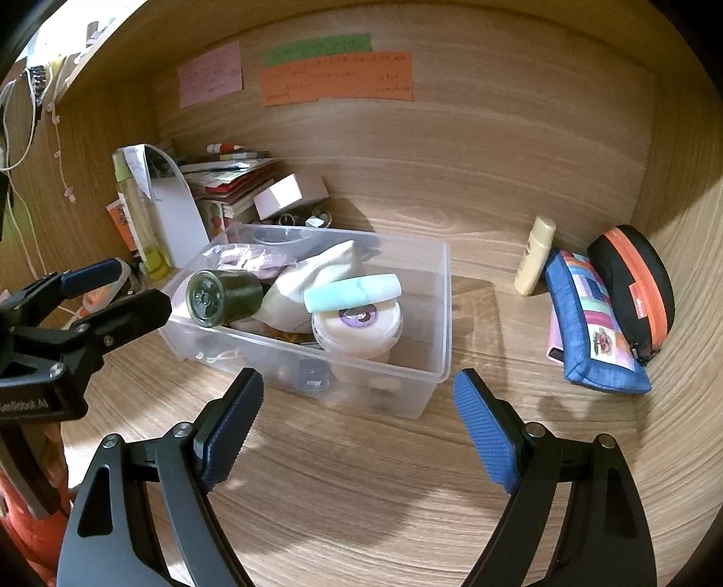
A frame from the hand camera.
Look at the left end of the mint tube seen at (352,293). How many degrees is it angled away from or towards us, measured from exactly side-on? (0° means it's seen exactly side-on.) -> Towards by 5 deg
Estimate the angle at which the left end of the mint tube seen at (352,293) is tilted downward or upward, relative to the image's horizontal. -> Down by 11 deg
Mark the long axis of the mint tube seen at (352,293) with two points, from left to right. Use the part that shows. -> (304,302) and (400,284)
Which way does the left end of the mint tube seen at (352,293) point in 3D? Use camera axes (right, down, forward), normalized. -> [-0.98, 0.18, -0.12]
